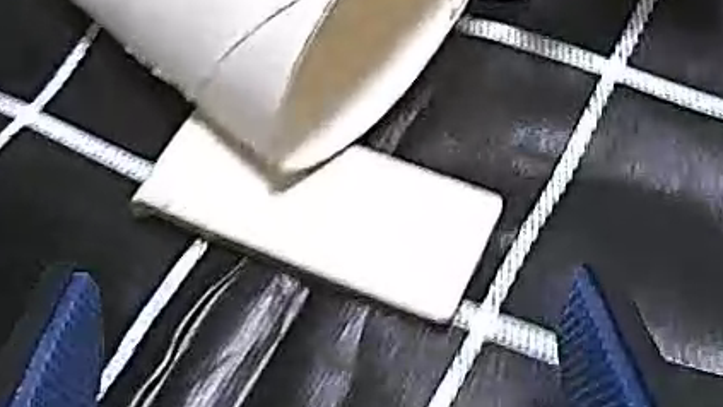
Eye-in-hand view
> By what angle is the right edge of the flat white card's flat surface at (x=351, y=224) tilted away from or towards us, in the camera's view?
7 degrees towards.
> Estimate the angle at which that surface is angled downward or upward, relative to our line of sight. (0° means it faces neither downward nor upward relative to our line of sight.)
25 degrees up.
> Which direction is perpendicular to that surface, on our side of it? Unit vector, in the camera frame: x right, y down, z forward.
x=-0.11, y=-0.43, z=-0.89
